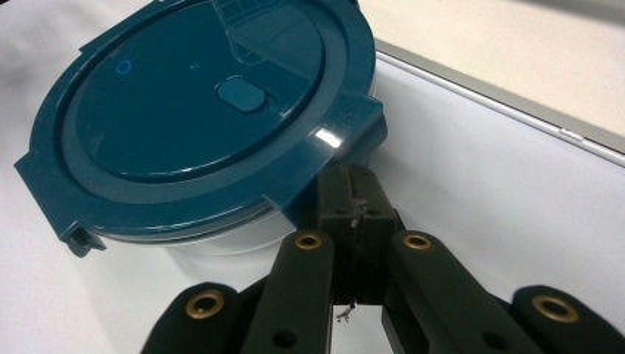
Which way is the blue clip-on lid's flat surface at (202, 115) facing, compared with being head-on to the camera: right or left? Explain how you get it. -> Normal (right, down, forward): [-0.15, -0.49, -0.86]
Result: Left
